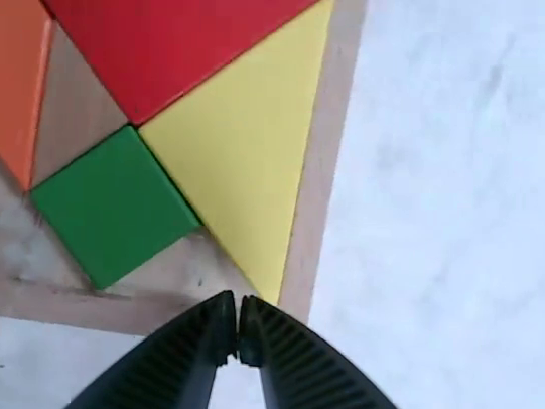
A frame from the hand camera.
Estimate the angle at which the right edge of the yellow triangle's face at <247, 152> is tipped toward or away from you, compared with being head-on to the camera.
3 degrees away from me

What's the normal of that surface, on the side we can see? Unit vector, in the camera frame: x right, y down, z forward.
[0.11, 0.05, -0.99]

